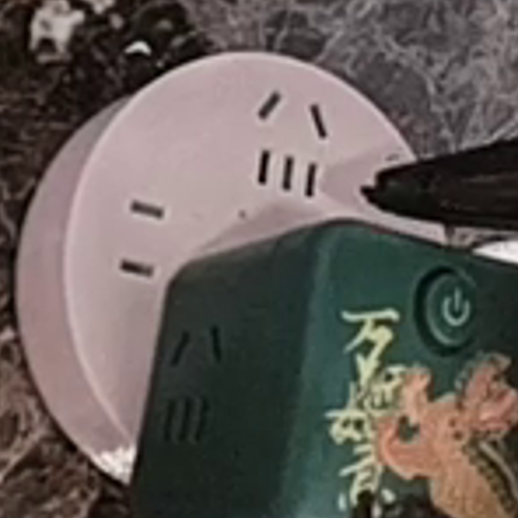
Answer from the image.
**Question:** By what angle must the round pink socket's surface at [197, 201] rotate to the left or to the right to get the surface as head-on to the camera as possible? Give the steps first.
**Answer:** Normal (right, down, forward): x=0.52, y=-0.18, z=-0.84
Result: turn it left by 29 degrees

